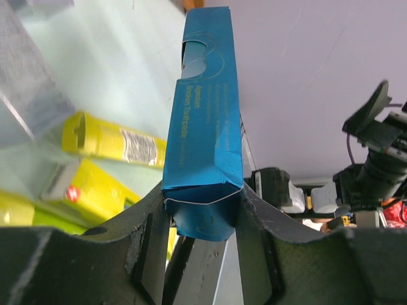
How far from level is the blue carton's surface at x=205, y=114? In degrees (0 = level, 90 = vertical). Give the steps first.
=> Normal (right, down, forward): x=-0.05, y=-0.58, z=-0.81
Up: x=0.90, y=-0.13, z=-0.41
Result: 69 deg.
